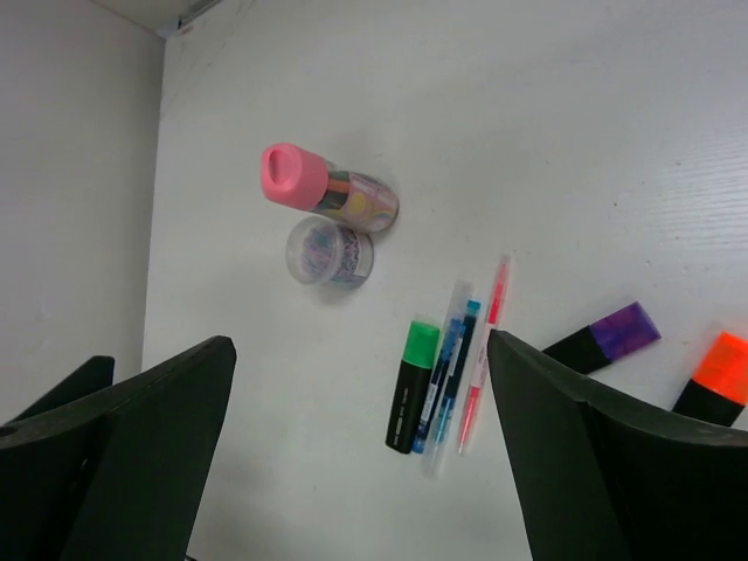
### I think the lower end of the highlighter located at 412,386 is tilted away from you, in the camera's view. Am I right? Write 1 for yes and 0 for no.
1

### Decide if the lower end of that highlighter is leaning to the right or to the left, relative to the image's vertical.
to the left

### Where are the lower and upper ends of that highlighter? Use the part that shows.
396,451 and 427,323

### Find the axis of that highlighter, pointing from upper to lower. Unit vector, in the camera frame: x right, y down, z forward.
x=-0.22, y=0.97, z=0.08

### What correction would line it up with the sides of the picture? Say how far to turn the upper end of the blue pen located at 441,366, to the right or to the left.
turn it 16° to the left

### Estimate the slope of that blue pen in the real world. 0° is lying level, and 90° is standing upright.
3°

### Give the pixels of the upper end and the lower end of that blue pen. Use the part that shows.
465,282 and 417,453

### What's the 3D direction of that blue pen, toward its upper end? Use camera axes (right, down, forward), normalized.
x=0.27, y=-0.96, z=0.00

